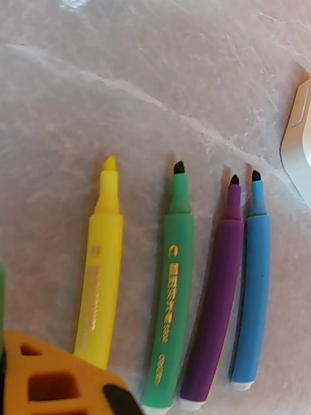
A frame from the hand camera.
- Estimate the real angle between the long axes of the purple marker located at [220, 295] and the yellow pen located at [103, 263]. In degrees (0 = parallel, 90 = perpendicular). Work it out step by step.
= Ends: upper [234, 175]; lower [185, 410]
Axis, lower to upper (right, down, forward): x=0.13, y=-0.95, z=0.28
Other ends: upper [107, 156]; lower [90, 368]
Other axis, lower to upper: x=-0.02, y=-0.97, z=0.23
Result: 9 degrees
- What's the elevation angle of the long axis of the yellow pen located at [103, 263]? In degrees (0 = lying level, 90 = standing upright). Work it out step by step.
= Ends: upper [107, 156]; lower [90, 368]
Axis, lower to upper (right, down, forward): x=-0.02, y=-0.97, z=0.23
Up: x=0.51, y=-0.14, z=-0.85
Result: 4 degrees
